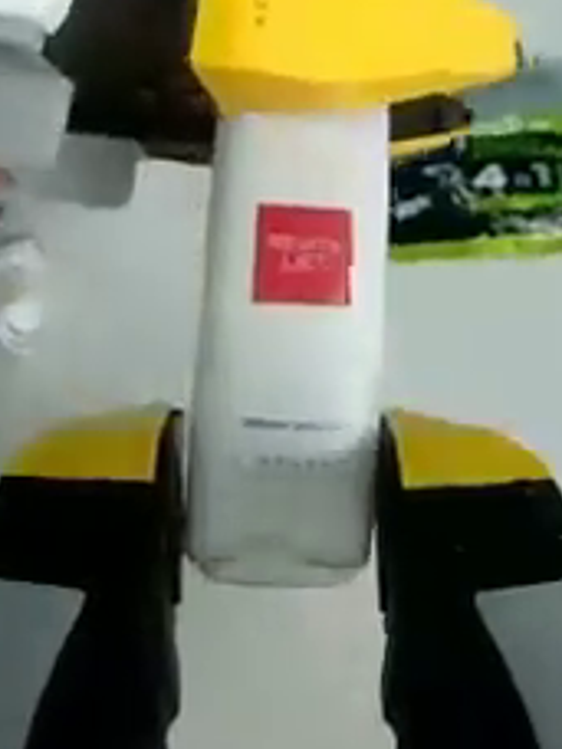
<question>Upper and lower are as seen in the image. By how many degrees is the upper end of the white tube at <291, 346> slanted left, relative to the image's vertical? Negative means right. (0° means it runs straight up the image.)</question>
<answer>-4</answer>
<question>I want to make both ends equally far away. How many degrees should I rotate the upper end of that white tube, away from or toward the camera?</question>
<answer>Turn it away from the camera by 7°.</answer>
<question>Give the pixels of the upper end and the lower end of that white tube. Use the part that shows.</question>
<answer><305, 104> and <274, 585></answer>
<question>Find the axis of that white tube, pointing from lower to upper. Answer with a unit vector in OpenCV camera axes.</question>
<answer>[0.06, -0.99, -0.15]</answer>
